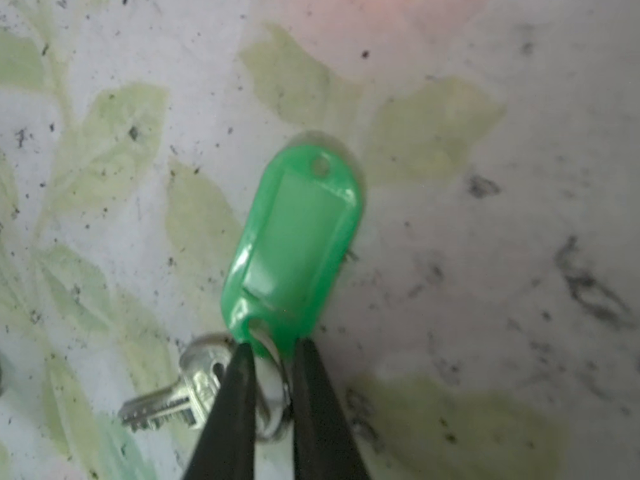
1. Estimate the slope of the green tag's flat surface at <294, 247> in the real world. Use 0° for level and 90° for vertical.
3°.
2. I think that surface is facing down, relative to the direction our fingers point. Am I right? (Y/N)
N
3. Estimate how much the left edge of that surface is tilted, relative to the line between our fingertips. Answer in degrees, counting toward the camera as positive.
-26
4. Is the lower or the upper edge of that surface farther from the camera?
The lower edge.
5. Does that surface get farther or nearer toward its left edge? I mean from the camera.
Farther.
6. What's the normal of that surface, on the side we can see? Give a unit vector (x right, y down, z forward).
[-0.33, 0.29, -0.90]
